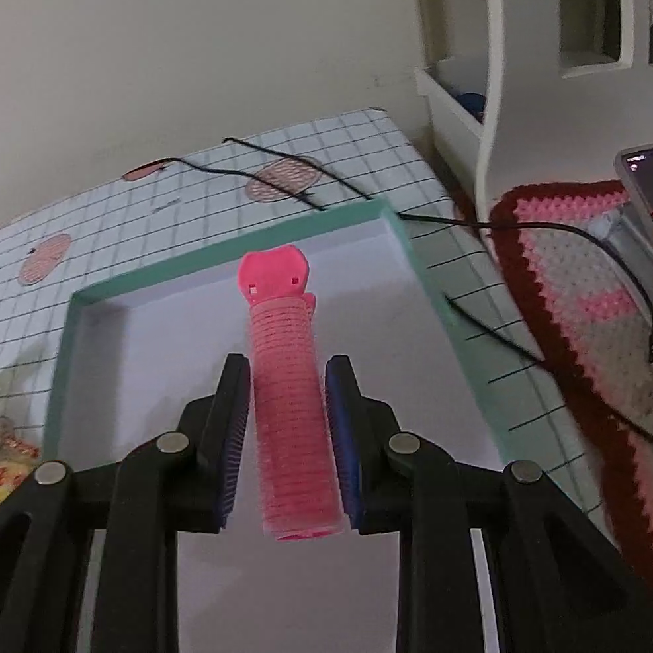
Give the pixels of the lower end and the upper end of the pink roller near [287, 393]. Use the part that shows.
[304, 538] and [271, 247]
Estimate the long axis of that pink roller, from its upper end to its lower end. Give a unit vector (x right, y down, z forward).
(0.16, 0.82, -0.55)
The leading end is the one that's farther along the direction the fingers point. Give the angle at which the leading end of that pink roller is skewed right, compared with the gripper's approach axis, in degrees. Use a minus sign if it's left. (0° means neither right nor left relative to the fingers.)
-6
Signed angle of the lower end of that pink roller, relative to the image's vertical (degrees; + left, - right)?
-7
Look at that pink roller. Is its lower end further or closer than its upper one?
closer
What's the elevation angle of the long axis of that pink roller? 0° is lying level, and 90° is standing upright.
3 deg
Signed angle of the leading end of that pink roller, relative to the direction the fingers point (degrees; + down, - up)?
-31
